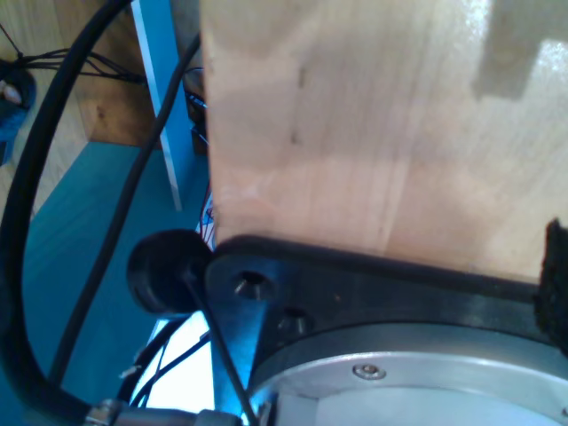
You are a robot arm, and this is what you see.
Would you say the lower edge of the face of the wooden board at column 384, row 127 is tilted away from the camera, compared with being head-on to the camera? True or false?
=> true
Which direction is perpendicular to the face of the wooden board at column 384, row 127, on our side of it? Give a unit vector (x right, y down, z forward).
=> (-0.17, 0.68, -0.71)
